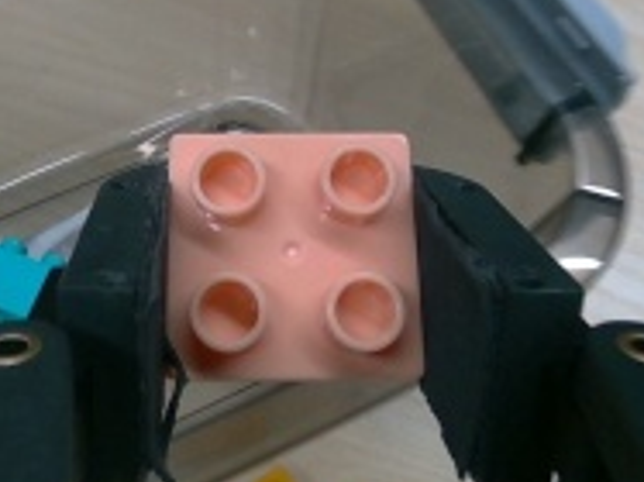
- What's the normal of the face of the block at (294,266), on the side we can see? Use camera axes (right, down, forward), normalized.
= x=0.06, y=-0.15, z=-0.99
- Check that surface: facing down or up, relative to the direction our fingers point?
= up
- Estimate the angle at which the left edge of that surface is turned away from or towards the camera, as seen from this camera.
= 1 deg towards the camera
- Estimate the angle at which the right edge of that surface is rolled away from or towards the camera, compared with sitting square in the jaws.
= 4 deg towards the camera
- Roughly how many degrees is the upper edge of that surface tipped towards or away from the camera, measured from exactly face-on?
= 7 deg away from the camera
